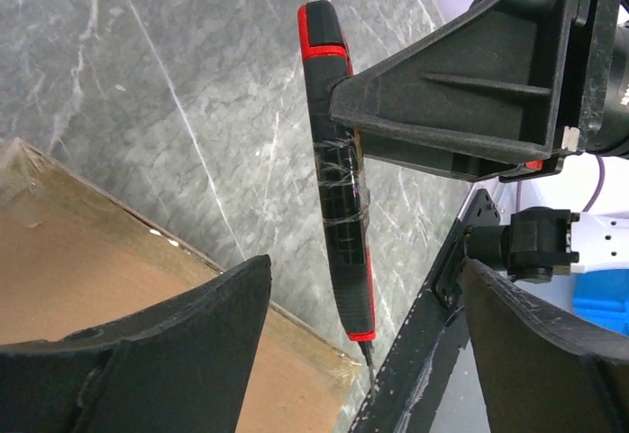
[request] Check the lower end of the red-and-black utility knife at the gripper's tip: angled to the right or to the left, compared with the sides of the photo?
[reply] right
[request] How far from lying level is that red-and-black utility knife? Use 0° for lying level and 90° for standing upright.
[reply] 11 degrees
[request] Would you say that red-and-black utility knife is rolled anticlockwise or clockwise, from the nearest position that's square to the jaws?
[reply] anticlockwise
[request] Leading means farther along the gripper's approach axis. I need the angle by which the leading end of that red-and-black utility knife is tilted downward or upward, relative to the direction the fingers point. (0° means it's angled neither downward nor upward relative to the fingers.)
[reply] up by 55 degrees
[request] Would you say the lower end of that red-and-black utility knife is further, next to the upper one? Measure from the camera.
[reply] yes
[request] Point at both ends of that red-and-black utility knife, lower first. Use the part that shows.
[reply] x=370, y=395 and x=311, y=1
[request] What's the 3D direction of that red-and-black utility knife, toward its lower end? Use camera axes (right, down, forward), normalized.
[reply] (0.16, 0.96, 0.25)
